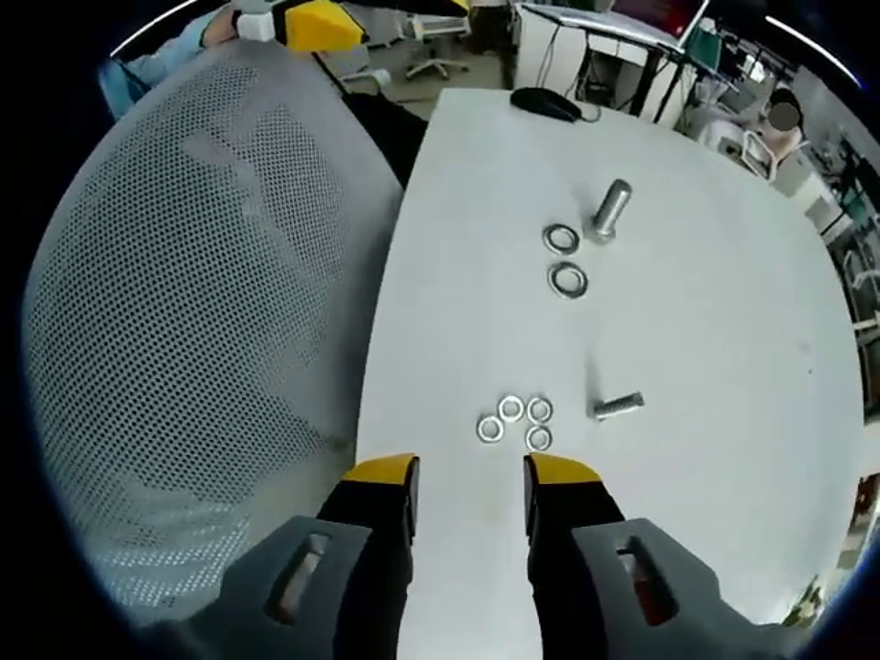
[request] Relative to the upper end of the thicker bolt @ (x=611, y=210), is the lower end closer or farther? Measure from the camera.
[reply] farther
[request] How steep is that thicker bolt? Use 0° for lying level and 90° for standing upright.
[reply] 88 deg
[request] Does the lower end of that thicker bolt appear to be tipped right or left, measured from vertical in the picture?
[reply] left
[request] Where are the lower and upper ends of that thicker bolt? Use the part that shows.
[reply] (x=596, y=239) and (x=624, y=180)
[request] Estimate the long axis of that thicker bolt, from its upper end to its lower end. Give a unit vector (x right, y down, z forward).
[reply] (0.09, 0.38, 0.92)
